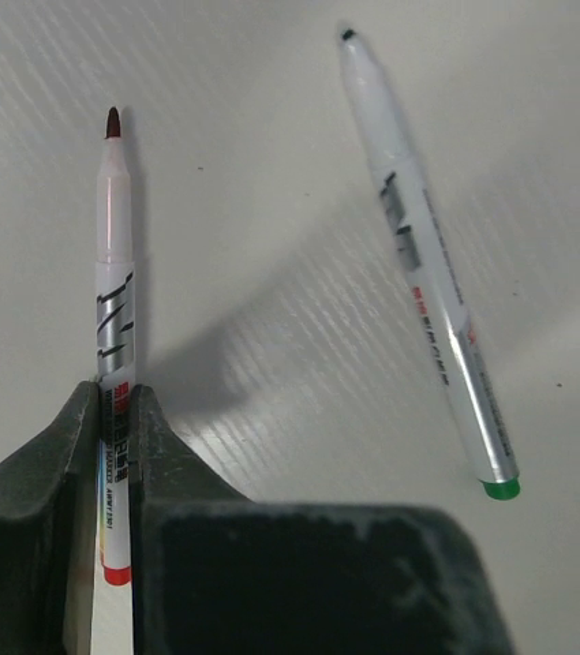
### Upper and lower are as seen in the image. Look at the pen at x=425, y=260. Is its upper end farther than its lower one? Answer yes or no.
No

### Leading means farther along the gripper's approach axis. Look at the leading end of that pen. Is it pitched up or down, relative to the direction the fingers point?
Up

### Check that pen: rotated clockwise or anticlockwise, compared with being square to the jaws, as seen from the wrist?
Anticlockwise

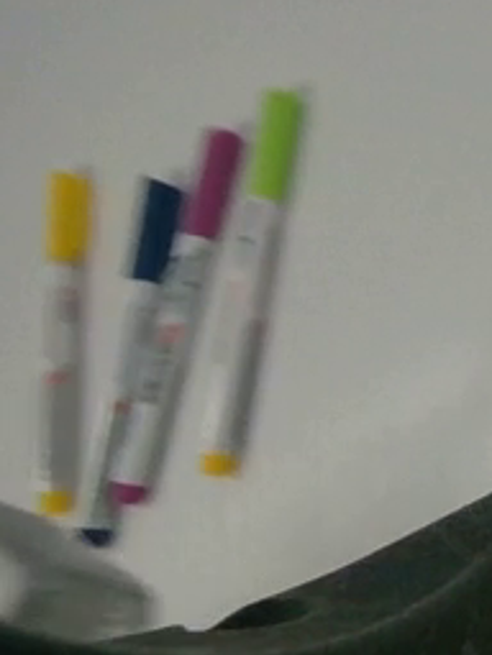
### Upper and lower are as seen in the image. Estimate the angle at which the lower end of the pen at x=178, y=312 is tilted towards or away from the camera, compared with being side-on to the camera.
Towards by 4°

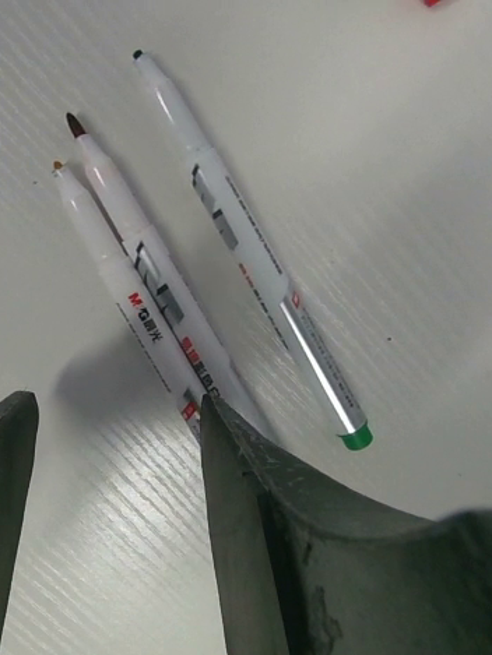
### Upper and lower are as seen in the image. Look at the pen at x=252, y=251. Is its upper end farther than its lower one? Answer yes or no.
No

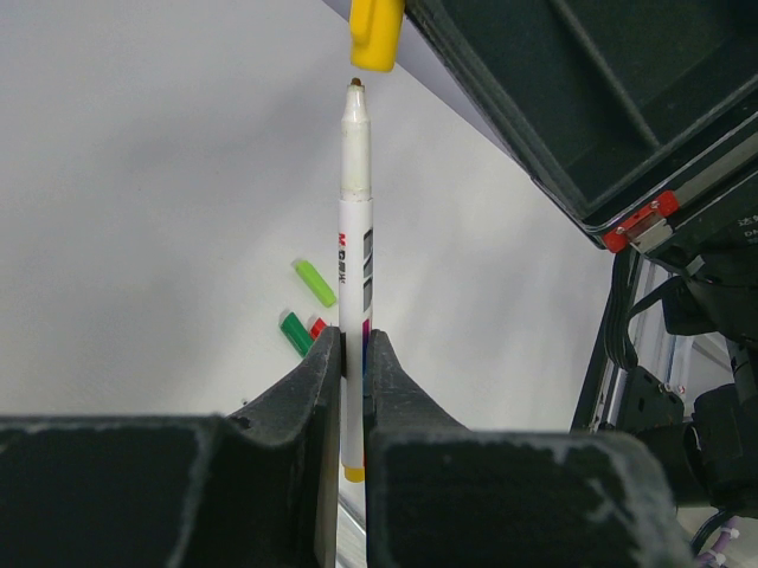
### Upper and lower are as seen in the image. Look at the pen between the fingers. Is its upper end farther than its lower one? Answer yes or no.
No

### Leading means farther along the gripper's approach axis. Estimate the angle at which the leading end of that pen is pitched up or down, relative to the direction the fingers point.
Up by 56°

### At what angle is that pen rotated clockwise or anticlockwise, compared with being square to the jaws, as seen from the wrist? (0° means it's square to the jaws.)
Clockwise by 3°

